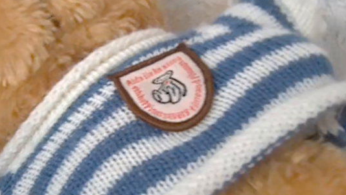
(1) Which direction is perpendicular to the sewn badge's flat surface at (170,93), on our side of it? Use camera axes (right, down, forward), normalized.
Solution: x=-0.11, y=-0.58, z=-0.81
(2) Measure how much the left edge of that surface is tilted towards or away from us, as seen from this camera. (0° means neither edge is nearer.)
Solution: Away by 8°
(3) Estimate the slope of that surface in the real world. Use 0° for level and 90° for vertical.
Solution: 7°
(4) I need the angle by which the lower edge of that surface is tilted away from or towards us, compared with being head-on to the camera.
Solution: Towards by 36°
